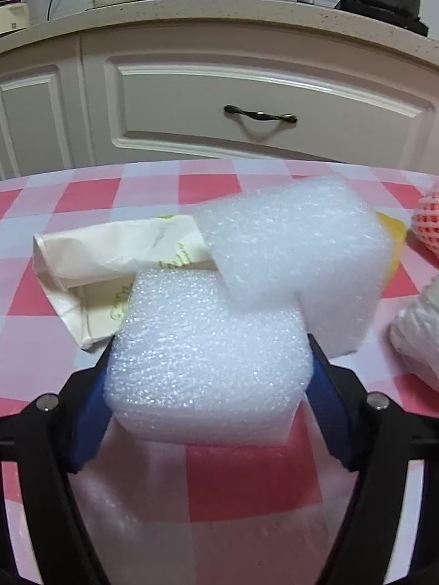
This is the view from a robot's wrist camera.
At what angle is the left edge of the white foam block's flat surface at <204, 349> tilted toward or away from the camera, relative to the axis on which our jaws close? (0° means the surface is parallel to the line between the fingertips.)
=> 1° away from the camera
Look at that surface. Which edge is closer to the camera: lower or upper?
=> the lower edge
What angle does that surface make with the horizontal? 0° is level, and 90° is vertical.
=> 3°
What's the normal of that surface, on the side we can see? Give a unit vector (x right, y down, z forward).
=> x=0.01, y=-0.62, z=-0.78
